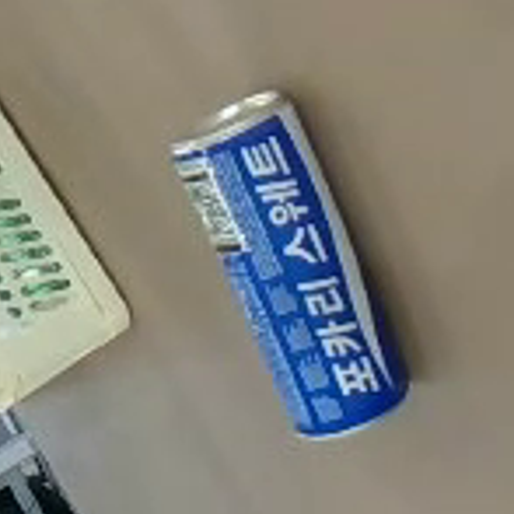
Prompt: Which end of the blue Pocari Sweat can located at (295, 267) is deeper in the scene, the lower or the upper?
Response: the lower end

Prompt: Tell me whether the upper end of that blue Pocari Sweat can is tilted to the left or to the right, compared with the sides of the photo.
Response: to the left

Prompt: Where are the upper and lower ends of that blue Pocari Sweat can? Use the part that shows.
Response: (224, 108) and (360, 428)

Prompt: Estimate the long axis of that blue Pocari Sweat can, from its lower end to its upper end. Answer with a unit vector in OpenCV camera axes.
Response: (-0.39, -0.89, -0.23)

